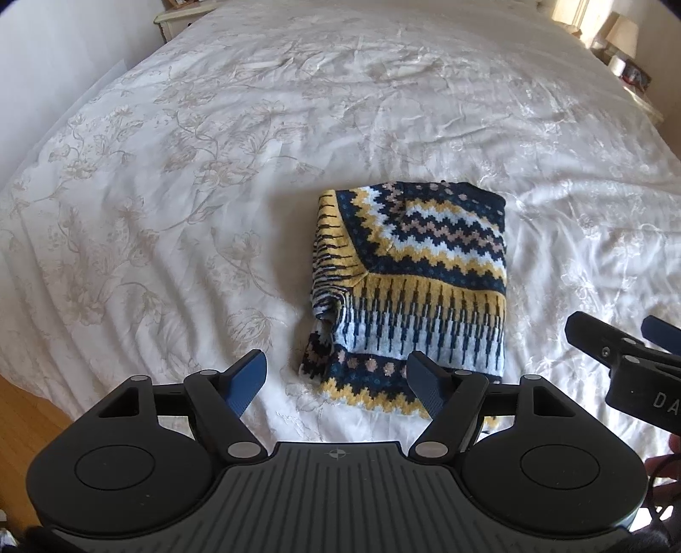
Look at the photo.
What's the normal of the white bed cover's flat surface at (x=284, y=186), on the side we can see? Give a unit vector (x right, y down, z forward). x=0.04, y=-0.44, z=-0.90
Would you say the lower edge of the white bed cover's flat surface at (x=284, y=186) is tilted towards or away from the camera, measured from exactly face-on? Towards
